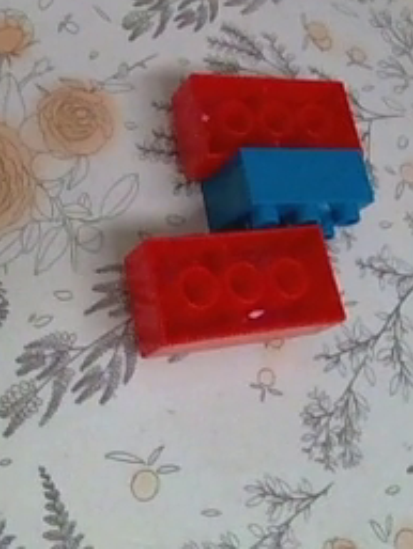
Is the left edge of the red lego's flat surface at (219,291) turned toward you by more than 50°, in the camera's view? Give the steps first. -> Normal (right, down, forward): x=0.48, y=-0.13, z=-0.87
Result: nope
